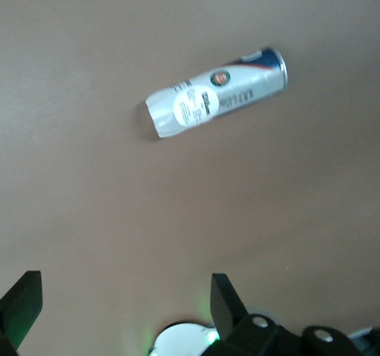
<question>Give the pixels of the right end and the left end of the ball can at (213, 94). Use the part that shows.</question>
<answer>(285, 64) and (151, 121)</answer>
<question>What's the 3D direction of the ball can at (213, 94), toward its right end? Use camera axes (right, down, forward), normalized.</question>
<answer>(0.92, -0.38, 0.05)</answer>
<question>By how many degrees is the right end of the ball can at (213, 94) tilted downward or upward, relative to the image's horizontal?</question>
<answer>23° up.</answer>
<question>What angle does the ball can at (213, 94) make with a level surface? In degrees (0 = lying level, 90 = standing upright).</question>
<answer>1°.</answer>
